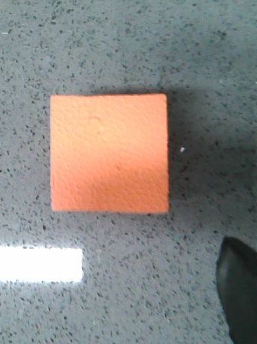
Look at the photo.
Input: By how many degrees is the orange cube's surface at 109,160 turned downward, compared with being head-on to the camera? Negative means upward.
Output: -4
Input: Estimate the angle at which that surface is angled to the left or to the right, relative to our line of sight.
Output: 0 degrees
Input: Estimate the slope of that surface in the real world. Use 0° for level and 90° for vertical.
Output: 1 degree
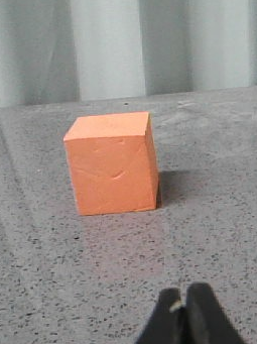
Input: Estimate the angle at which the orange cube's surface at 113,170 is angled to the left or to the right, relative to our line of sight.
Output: 7 degrees to the left
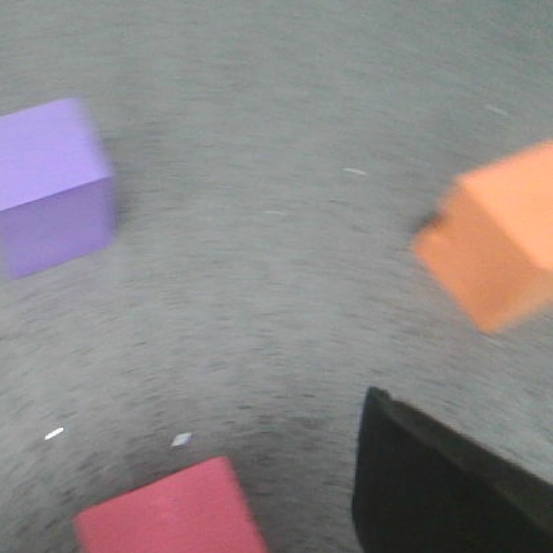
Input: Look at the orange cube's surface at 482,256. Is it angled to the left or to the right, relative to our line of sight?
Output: to the left
